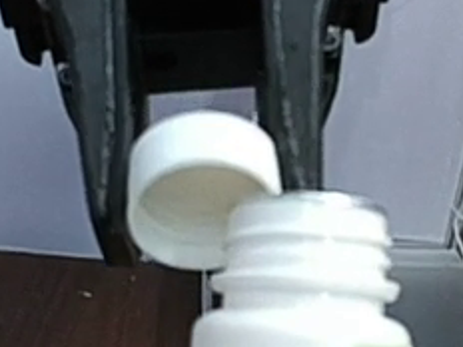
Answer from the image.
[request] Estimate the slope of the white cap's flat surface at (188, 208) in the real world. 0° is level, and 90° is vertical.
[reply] 71°.
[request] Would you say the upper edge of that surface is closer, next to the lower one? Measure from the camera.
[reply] Yes.
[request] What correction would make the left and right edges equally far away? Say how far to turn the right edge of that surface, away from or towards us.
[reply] Turn it 3° towards us.
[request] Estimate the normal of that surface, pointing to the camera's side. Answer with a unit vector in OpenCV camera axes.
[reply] (0.08, 0.67, -0.74)
